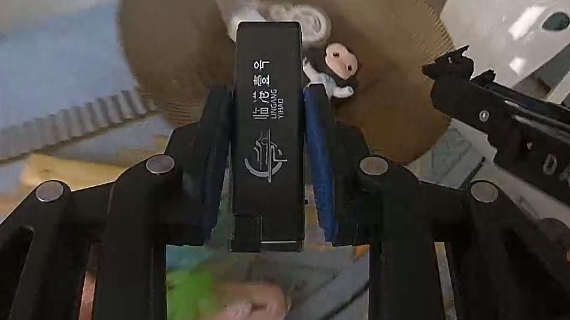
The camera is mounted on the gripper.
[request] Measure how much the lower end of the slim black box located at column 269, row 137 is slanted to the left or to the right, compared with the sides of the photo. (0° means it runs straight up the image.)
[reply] To the left by 2°
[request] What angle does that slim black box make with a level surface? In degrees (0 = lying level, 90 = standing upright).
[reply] 15°
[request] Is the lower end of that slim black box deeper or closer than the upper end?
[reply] Closer
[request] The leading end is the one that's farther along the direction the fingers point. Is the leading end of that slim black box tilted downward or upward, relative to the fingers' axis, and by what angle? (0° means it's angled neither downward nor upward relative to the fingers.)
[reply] Upward by 38°
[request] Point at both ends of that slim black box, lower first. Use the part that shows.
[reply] column 264, row 254 and column 273, row 20
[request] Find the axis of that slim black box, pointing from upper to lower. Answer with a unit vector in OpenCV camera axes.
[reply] (-0.02, 0.98, -0.21)
